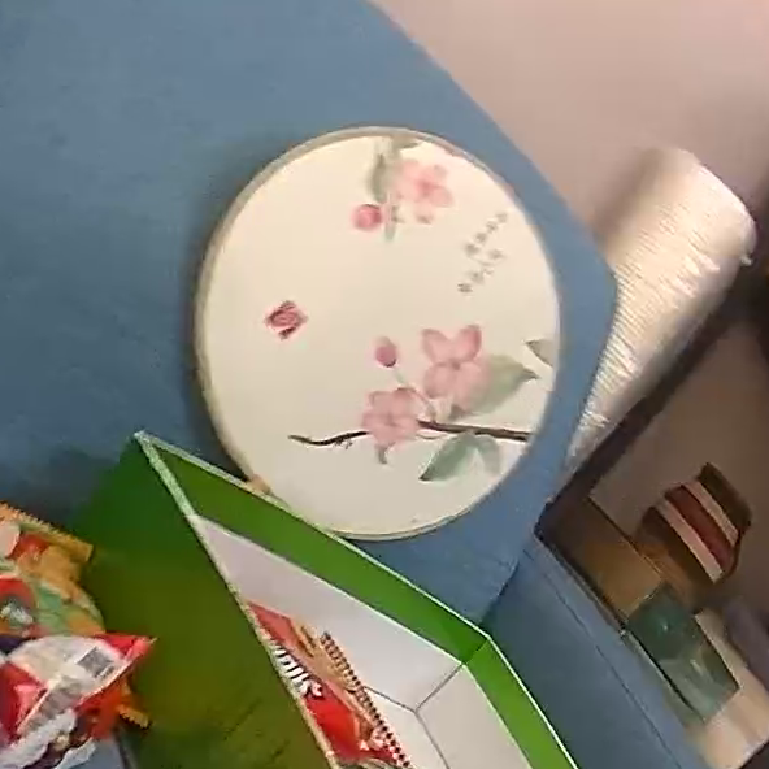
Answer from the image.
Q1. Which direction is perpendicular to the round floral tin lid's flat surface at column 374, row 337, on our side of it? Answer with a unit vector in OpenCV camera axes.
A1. x=0.51, y=0.29, z=-0.81

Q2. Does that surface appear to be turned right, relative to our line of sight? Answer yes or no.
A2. Yes

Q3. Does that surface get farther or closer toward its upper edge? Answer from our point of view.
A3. Closer

